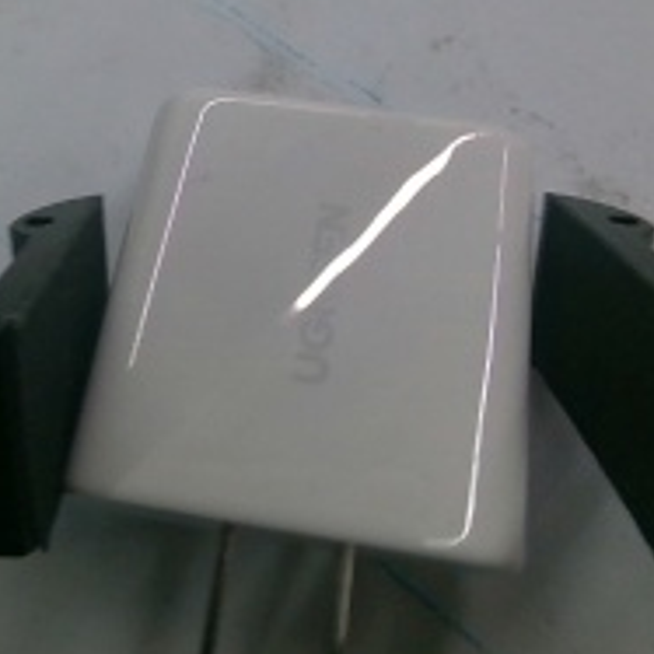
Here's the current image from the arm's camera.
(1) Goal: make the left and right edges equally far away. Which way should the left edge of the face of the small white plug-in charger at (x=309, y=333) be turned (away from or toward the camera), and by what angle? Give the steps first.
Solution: Normal (right, down, forward): (0.05, -0.25, -0.97)
Result: Turn it 2° away from the camera
